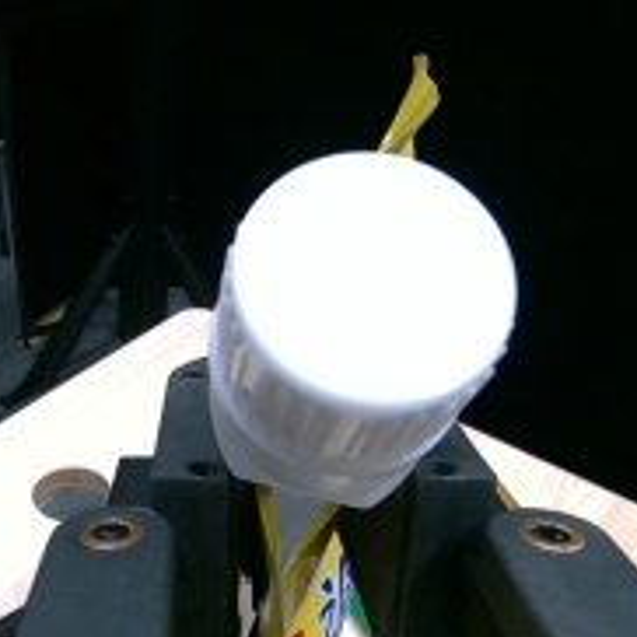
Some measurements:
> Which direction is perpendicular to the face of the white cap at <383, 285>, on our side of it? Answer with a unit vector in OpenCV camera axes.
(0.10, -0.37, -0.92)
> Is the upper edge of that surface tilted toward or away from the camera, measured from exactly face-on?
Away.
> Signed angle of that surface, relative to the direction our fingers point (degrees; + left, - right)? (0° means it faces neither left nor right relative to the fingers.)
0
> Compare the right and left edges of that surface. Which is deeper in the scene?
Right.
